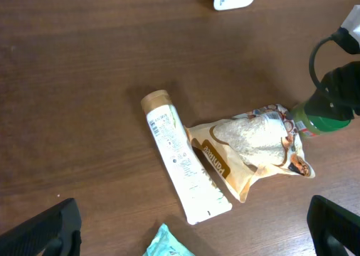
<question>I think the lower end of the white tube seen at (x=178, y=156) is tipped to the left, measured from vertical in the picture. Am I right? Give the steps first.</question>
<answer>Ends: lower (x=208, y=221); upper (x=150, y=93)
Result: nope</answer>
